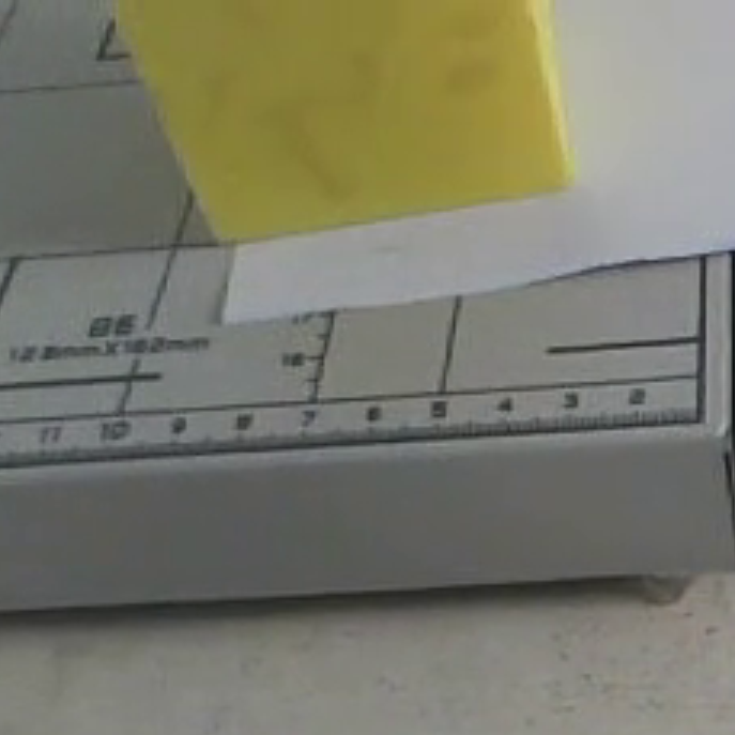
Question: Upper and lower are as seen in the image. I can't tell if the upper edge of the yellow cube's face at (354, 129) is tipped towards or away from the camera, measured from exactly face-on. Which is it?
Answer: towards

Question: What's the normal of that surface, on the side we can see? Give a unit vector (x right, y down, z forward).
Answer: [0.00, 0.68, -0.73]

